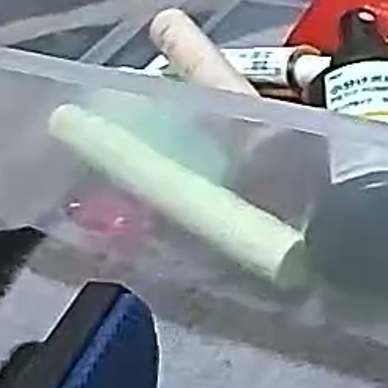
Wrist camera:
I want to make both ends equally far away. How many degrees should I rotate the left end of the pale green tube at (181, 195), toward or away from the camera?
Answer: Turn it toward the camera by 9°
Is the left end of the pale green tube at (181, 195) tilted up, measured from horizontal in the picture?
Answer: Yep
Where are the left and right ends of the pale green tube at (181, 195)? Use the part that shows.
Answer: (54, 111) and (311, 275)
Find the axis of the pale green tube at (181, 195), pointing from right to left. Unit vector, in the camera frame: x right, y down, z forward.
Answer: (-0.84, -0.52, 0.14)
